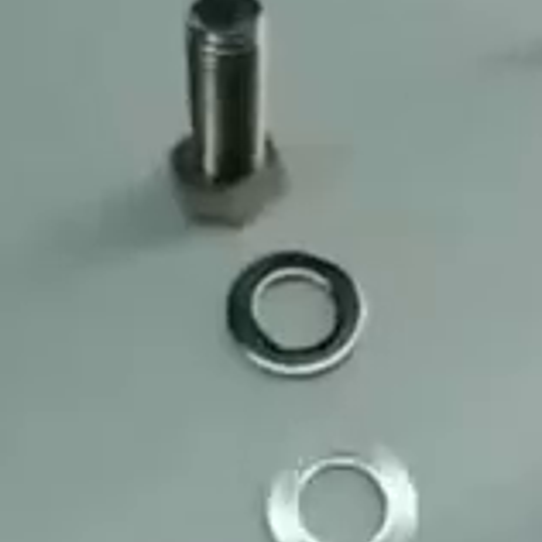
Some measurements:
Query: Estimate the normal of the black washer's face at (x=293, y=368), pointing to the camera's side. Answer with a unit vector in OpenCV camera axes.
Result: (0.05, -0.50, -0.87)
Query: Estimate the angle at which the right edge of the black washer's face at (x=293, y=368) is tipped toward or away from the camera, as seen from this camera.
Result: away by 4°
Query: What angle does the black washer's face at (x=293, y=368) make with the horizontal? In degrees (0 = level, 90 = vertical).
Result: 1°
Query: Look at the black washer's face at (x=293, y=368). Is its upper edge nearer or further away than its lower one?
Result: further away
